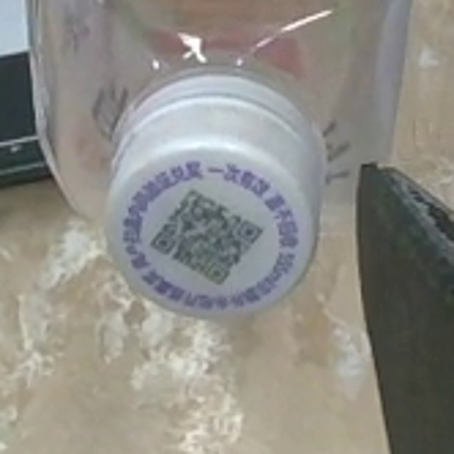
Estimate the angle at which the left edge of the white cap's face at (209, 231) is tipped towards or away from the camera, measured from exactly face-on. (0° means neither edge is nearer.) Away by 7 degrees
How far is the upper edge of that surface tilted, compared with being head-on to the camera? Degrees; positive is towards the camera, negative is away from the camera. 36
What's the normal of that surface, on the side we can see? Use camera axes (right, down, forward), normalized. x=-0.09, y=0.58, z=-0.81
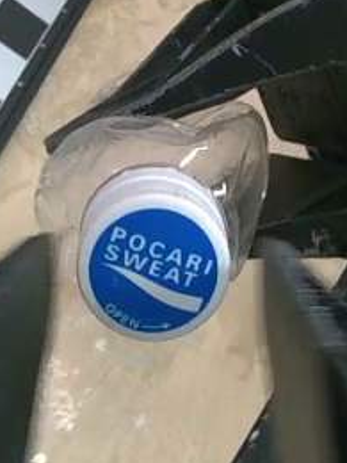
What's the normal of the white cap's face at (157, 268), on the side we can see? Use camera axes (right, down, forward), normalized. x=0.01, y=0.29, z=-0.96
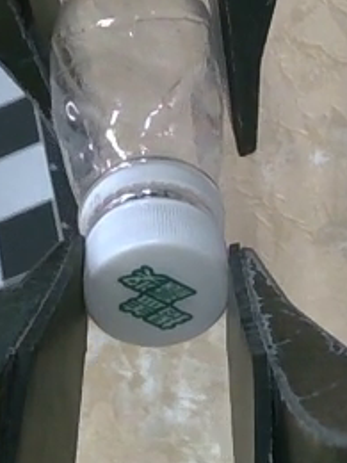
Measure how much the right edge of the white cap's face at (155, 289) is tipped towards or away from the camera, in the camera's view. Away by 3 degrees
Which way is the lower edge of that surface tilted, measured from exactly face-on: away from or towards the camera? Away
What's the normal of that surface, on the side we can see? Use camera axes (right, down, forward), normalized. x=0.06, y=0.56, z=-0.82
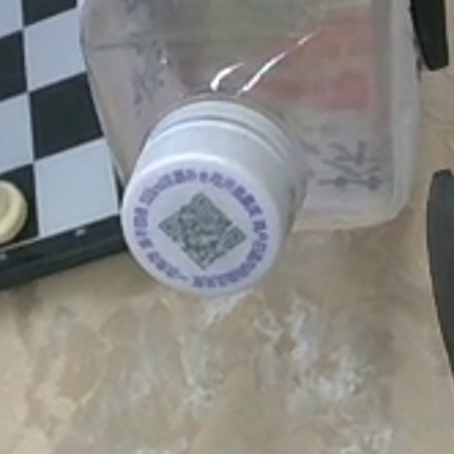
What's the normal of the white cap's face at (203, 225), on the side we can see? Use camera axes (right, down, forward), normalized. x=-0.20, y=0.52, z=-0.83
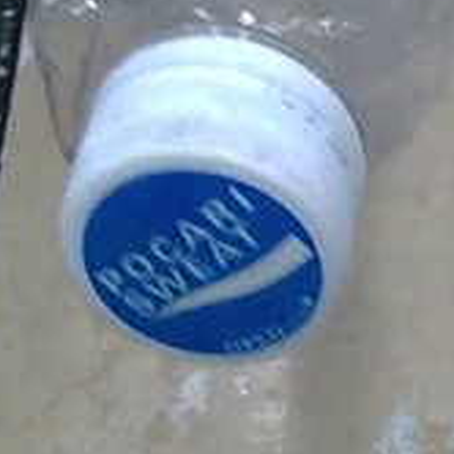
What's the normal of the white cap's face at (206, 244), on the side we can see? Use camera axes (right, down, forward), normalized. x=-0.11, y=0.51, z=-0.85
